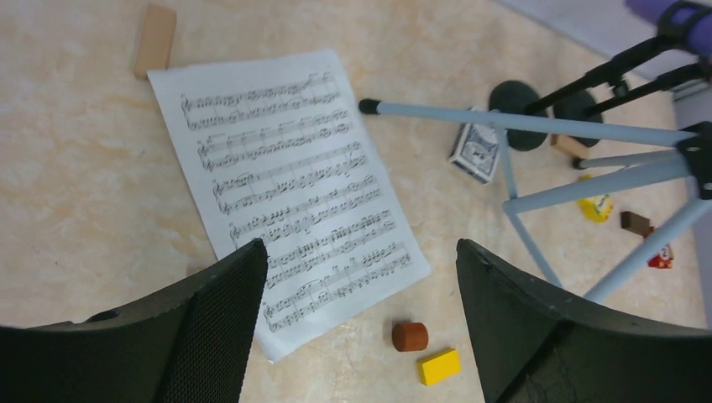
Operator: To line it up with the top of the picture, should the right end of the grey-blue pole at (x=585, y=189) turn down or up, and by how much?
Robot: Turn it 13 degrees down.
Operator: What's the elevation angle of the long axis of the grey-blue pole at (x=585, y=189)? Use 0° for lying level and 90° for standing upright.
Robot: 90 degrees.
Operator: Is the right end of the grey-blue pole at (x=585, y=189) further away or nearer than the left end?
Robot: Nearer.
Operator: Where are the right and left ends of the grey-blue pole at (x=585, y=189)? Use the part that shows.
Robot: (x=685, y=165) and (x=505, y=208)
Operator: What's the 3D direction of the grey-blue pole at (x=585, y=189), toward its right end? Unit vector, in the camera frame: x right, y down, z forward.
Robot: x=0.39, y=-0.20, z=-0.90
